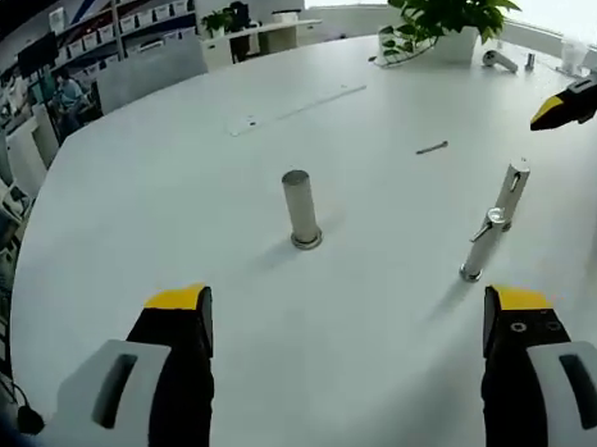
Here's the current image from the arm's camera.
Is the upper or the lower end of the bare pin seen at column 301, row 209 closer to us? upper
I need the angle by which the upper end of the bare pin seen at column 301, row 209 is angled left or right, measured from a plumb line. 0 degrees
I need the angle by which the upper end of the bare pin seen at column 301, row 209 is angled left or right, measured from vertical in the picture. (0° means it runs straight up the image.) left by 11 degrees
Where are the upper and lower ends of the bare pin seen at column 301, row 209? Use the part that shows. column 293, row 170 and column 309, row 248
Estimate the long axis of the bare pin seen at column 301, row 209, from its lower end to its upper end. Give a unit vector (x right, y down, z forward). (-0.15, -0.70, -0.70)
